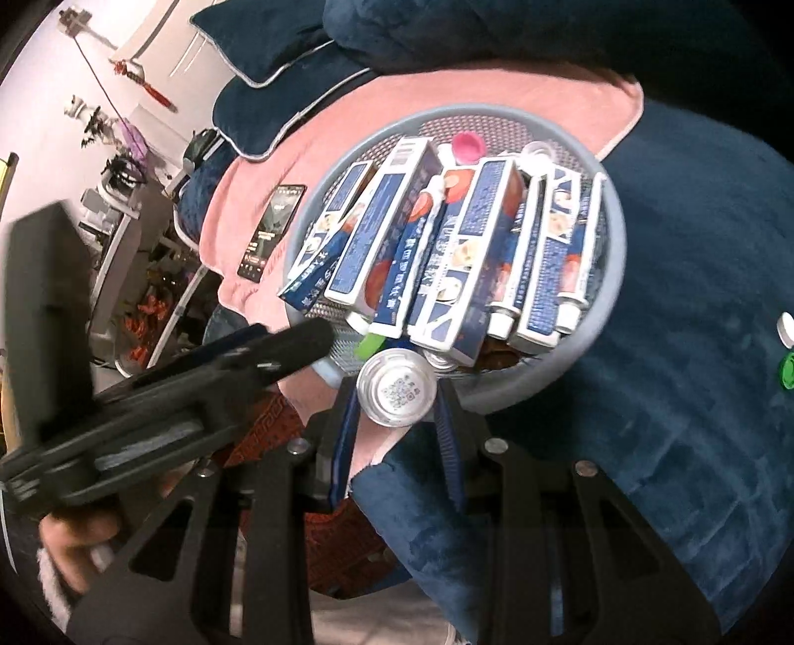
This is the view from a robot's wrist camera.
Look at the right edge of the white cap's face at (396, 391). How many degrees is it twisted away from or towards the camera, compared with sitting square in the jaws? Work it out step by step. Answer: Normal (right, down, forward): x=-0.03, y=-0.17, z=-0.98
Line between the fingertips: x=1.00, y=0.00, z=0.02
Result: 3° towards
